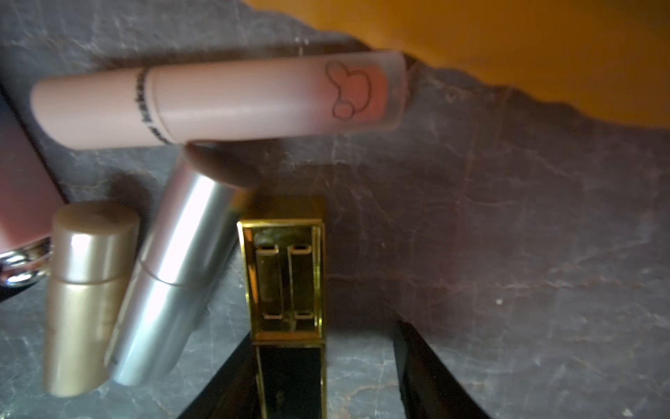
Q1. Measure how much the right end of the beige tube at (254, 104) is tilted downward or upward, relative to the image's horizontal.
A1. Up by 3°

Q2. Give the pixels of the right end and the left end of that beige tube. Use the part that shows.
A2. (406, 96) and (35, 116)

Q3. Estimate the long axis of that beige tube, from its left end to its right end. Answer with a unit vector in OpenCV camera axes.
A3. [1.00, -0.06, 0.04]

